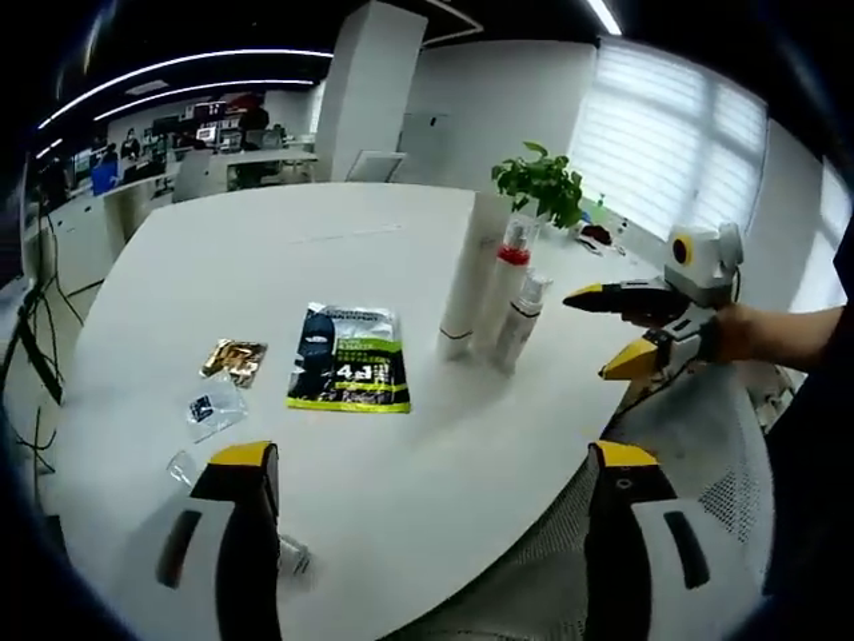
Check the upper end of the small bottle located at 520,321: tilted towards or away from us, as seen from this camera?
towards us
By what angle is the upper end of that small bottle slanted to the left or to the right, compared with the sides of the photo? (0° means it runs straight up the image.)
to the right by 24°
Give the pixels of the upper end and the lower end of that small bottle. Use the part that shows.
540,274 and 498,368
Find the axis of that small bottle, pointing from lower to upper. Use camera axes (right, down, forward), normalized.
[0.19, -0.80, -0.56]
